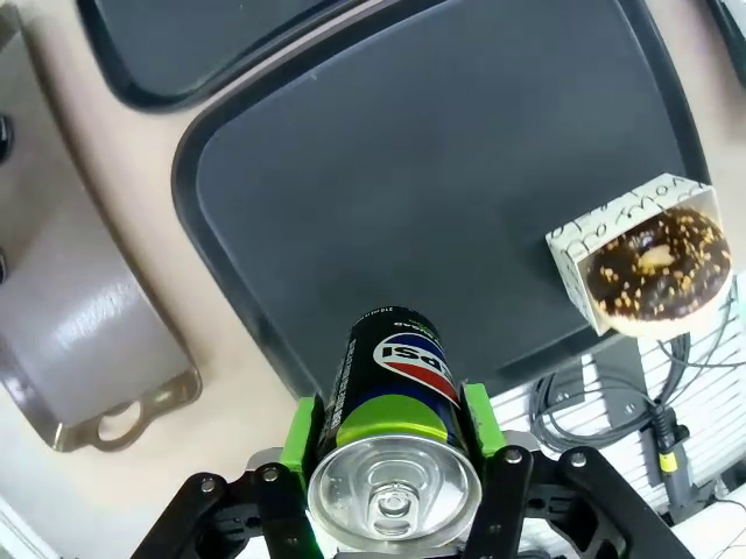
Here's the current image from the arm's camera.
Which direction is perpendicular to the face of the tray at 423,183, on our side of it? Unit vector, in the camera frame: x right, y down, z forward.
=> (-0.08, 0.35, -0.93)
